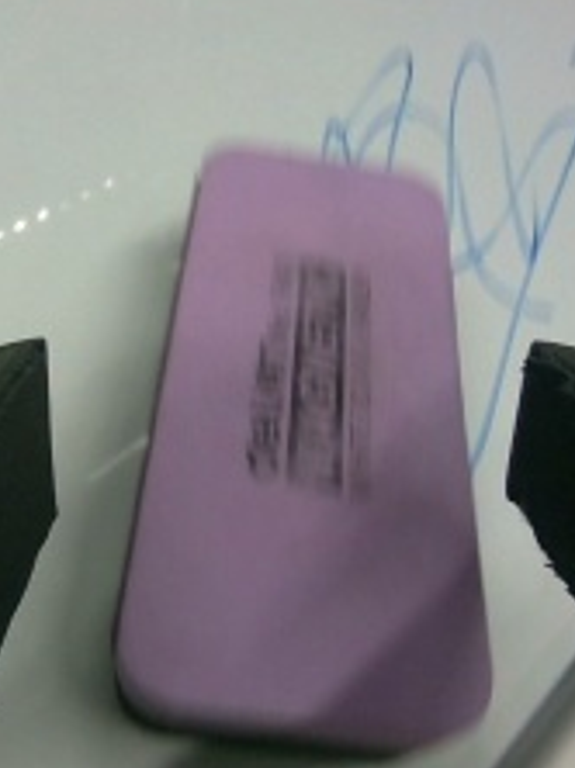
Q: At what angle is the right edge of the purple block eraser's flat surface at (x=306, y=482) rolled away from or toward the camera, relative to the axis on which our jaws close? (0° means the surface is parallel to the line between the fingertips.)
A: away from the camera by 5°
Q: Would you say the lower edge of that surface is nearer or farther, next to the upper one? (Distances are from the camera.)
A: nearer
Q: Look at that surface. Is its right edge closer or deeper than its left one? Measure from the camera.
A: deeper
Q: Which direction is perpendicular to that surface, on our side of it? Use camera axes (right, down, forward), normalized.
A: (0.18, -0.53, -0.83)
